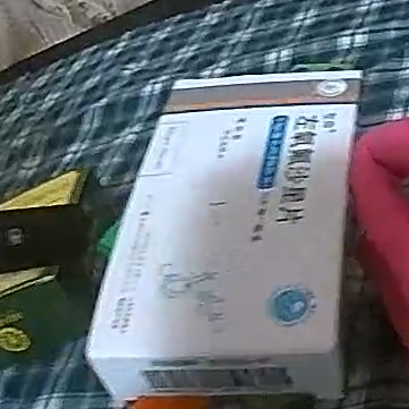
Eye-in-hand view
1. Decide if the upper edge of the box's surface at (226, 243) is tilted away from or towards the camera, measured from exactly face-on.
Away.
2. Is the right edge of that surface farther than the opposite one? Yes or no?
No.
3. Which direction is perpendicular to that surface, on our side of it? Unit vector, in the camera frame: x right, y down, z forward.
(-0.26, -0.68, -0.69)
